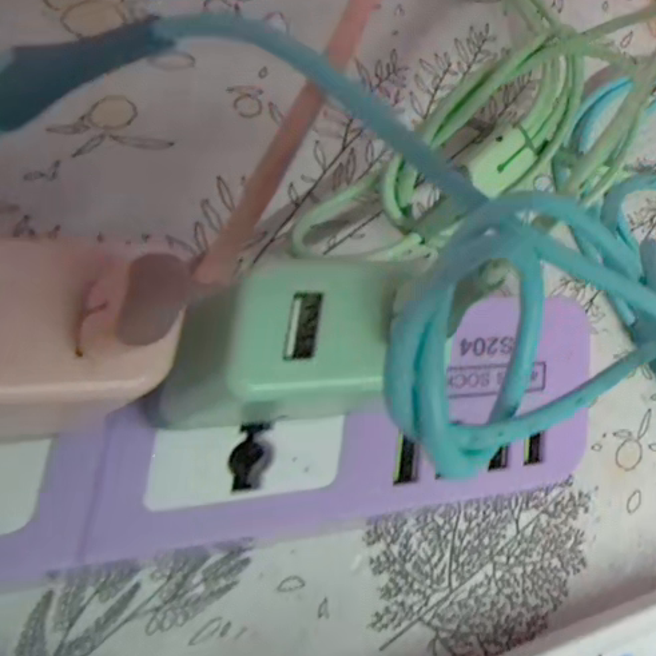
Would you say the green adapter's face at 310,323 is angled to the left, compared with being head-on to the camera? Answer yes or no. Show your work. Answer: Normal (right, down, forward): [0.28, -0.12, -0.95]
Result: no
